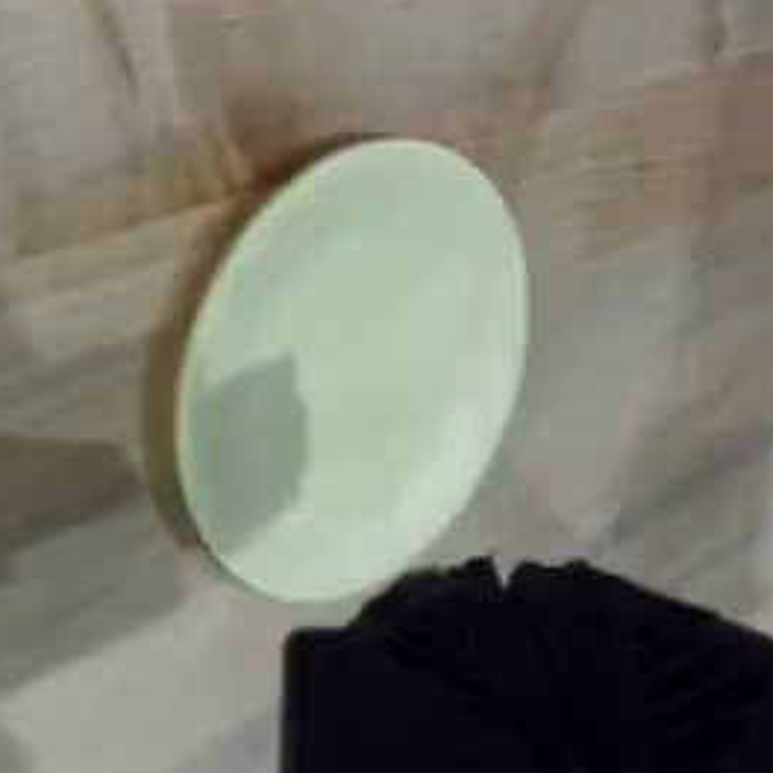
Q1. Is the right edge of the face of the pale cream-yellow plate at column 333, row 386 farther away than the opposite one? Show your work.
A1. Normal (right, down, forward): [0.69, 0.30, -0.65]
Result: yes

